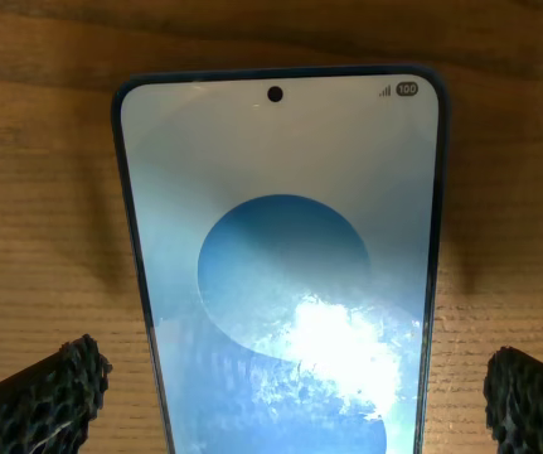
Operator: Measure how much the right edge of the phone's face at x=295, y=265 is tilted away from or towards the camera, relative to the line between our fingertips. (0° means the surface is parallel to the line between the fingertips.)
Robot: Towards by 1 degree.
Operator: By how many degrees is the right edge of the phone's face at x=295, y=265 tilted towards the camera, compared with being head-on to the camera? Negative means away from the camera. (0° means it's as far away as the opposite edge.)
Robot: 2
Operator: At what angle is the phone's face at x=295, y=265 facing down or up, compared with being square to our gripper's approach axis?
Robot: Up by 8 degrees.
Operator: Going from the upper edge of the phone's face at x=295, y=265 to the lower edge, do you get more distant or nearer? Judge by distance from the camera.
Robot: More distant.
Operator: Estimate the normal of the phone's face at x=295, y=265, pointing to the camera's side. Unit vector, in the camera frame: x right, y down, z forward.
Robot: [-0.08, 0.31, -0.95]
